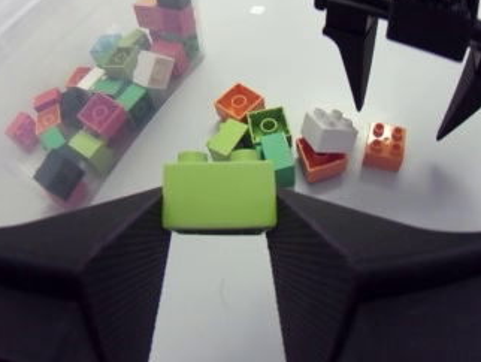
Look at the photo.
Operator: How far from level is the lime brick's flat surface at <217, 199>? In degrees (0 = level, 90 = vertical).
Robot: 19°
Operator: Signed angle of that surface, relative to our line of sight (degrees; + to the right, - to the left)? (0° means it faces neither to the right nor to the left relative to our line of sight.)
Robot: -5
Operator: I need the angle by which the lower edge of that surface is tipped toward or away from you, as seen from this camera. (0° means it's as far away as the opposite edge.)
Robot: 7° toward
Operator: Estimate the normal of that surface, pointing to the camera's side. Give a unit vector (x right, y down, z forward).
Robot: [-0.02, -0.17, -0.98]
